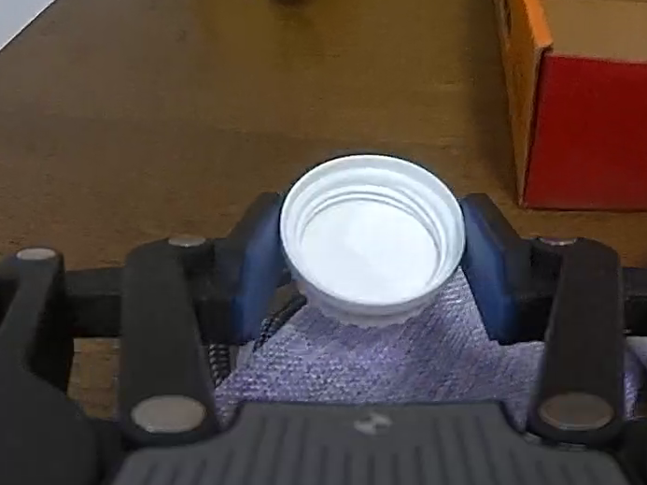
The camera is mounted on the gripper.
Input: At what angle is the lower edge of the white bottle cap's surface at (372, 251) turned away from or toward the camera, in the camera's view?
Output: 28° toward
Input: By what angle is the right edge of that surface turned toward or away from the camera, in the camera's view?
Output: 5° away
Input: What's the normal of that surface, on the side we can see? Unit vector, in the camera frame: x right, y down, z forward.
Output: (0.02, -0.48, -0.88)
